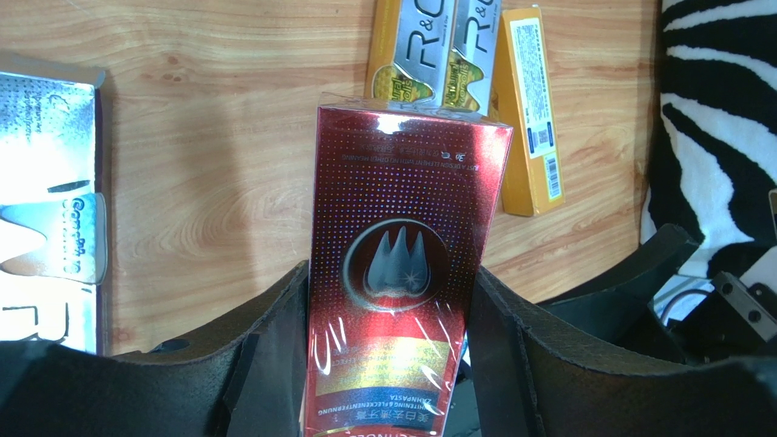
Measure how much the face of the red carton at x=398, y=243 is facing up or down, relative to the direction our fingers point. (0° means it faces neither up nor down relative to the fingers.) 27° up
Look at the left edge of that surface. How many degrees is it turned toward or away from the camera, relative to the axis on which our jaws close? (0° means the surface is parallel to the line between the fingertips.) 7° toward
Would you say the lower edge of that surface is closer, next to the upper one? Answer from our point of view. No
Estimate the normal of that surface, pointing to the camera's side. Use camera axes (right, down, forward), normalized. [0.10, 0.39, -0.92]
